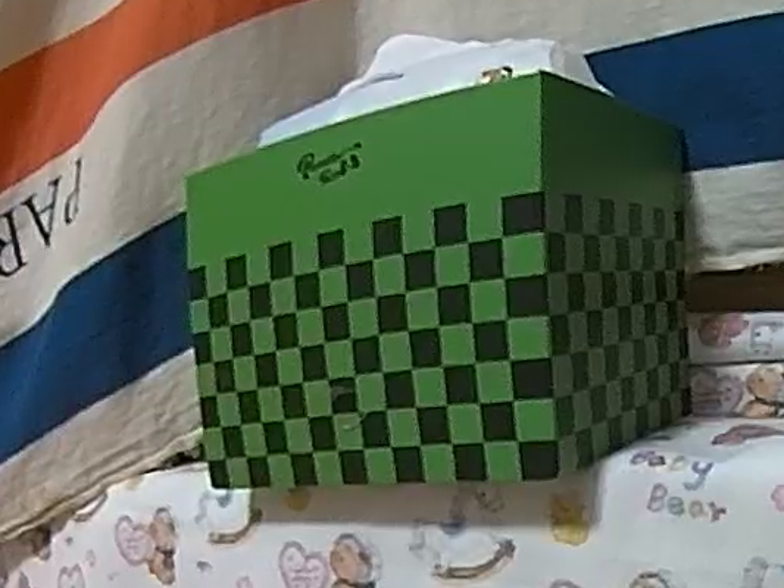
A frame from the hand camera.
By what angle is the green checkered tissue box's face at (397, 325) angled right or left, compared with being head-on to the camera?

left by 37°

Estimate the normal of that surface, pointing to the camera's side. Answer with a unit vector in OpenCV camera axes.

(-0.61, 0.05, -0.79)

